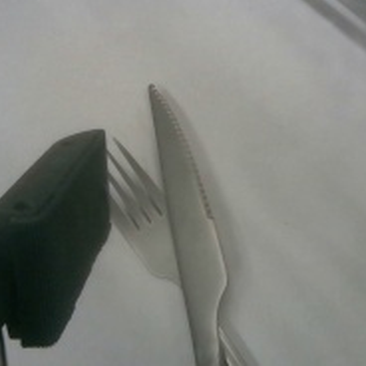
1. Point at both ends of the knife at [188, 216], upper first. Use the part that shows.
[162, 84] and [218, 365]
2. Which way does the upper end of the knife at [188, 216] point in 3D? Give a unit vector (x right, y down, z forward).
[-0.19, -0.92, 0.35]
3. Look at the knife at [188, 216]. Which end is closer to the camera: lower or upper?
the lower end
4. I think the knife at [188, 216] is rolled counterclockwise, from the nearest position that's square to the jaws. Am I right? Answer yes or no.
yes
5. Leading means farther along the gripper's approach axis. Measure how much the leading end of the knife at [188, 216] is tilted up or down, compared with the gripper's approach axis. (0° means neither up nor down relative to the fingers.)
up by 44°
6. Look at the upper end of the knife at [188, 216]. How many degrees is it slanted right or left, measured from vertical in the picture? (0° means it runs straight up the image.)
left by 11°
